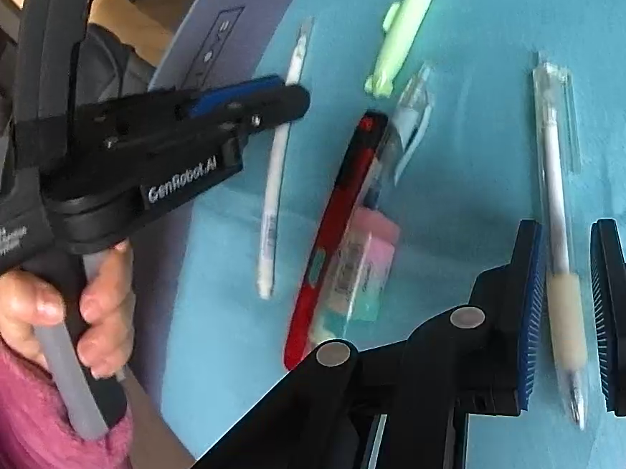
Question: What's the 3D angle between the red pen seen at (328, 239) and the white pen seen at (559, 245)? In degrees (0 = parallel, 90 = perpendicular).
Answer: 23°

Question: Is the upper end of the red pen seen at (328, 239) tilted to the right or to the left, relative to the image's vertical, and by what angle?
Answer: 20° to the right

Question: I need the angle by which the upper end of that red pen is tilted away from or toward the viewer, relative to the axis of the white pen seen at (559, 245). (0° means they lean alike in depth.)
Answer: 17° toward the viewer

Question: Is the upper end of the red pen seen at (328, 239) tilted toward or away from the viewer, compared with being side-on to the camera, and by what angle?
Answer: 4° toward the viewer

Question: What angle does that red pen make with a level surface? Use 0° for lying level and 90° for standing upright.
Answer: 0°

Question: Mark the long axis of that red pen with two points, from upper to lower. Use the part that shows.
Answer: (380, 112) and (288, 369)

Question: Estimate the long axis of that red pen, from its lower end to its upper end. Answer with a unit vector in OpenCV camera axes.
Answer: (0.38, -0.92, -0.06)

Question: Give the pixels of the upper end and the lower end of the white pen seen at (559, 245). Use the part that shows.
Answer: (543, 60) and (578, 428)

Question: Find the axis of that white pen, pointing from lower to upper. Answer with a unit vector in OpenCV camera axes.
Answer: (0.12, -0.96, 0.24)

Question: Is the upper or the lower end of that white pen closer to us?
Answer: the lower end

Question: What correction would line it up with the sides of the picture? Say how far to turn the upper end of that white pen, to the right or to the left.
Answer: turn it 5° to the right

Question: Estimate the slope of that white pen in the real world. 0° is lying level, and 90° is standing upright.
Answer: 2°

